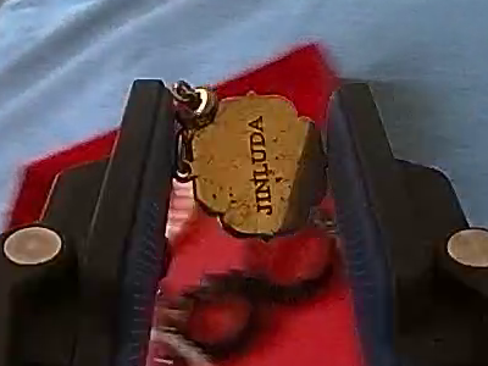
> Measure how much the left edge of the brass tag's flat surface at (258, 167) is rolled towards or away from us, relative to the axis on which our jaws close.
3° away
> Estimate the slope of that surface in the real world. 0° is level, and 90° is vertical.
37°
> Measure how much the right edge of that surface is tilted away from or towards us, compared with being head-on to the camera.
2° towards
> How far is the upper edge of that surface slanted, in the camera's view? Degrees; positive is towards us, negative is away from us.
-19
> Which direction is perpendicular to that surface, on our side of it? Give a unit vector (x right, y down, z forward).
[-0.04, -0.31, -0.95]
